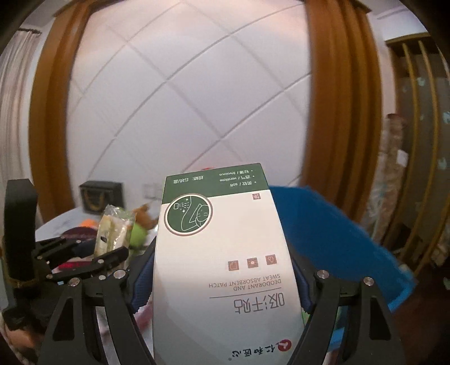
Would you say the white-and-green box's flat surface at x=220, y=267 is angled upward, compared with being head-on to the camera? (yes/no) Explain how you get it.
Normal (right, down, forward): (-0.11, -0.67, -0.73)
Result: Yes.

